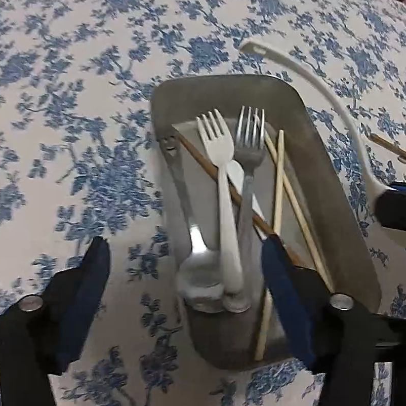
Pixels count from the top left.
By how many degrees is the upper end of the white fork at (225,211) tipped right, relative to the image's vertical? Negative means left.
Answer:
-6
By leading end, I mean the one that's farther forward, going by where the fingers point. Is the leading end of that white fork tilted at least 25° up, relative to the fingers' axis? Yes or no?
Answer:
yes
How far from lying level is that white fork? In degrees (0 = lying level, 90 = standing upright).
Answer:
4°
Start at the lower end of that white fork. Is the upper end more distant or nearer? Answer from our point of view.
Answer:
more distant
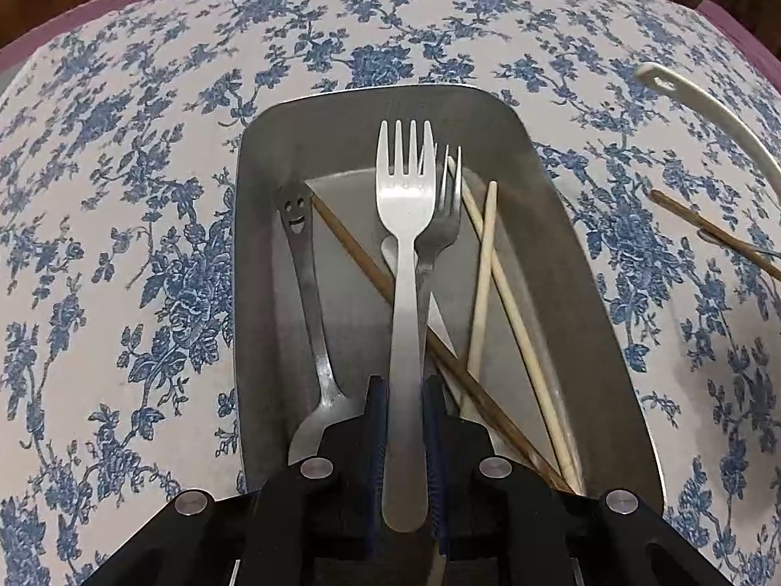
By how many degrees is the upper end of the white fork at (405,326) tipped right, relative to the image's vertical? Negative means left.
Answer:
0
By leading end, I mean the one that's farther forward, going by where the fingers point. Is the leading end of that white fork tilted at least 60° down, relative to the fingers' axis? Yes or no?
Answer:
no
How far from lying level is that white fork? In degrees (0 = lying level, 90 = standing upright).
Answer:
3°
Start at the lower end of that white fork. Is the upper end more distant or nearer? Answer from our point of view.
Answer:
more distant
